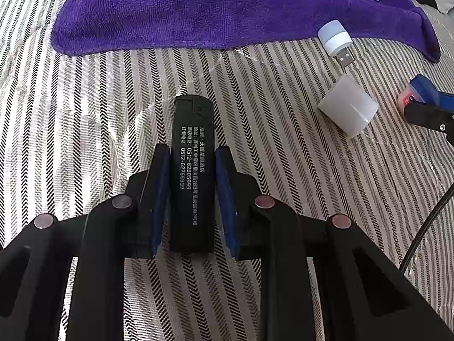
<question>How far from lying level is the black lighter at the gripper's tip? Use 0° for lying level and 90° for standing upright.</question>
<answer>6°</answer>
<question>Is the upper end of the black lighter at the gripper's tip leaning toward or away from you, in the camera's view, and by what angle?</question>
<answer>away from me by 8°</answer>
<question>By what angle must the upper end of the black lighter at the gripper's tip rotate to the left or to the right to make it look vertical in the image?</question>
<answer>turn it to the left by 1°</answer>
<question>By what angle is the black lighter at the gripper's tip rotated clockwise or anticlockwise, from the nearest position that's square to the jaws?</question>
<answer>clockwise by 1°</answer>
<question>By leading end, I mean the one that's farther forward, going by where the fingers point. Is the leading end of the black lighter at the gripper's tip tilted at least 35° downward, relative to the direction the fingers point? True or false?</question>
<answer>false</answer>
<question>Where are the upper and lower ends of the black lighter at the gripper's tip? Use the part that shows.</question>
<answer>(193, 94) and (191, 254)</answer>
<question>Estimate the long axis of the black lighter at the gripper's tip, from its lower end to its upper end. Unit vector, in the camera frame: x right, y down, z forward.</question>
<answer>(-0.03, -0.99, 0.15)</answer>
